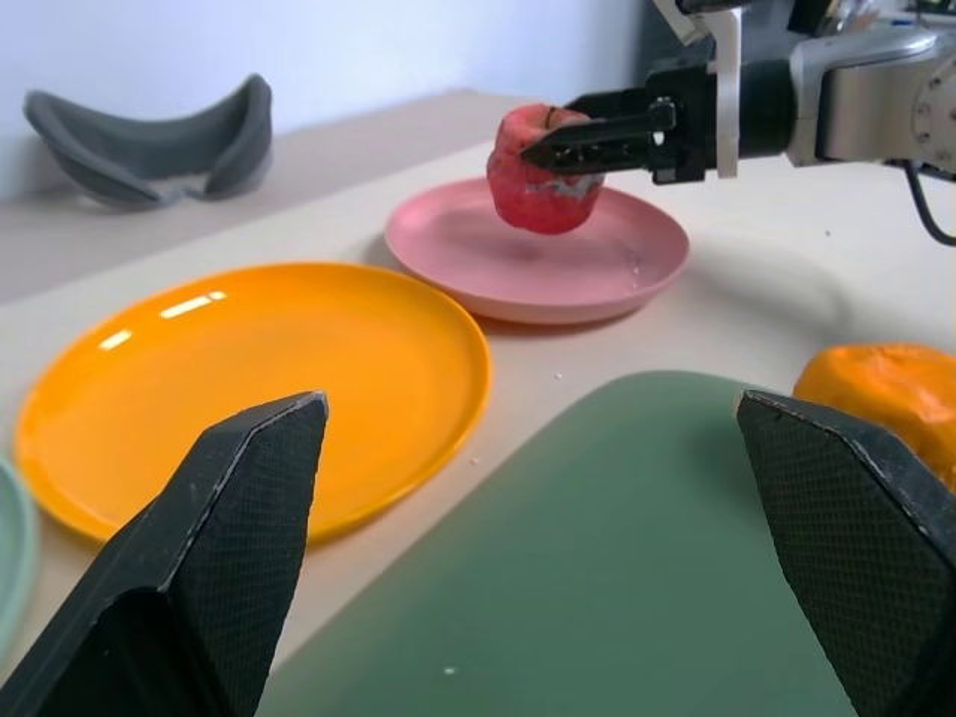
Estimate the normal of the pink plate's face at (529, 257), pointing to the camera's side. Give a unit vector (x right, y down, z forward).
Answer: [0.04, -0.79, -0.61]
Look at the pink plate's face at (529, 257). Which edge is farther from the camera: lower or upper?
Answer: Upper.
